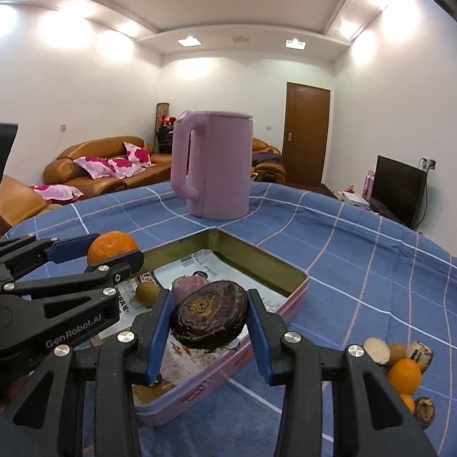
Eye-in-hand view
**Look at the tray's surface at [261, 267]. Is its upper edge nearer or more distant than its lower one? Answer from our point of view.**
Nearer

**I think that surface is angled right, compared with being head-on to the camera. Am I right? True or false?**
False

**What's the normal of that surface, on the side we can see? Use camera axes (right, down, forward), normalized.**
(-0.71, 0.31, -0.64)

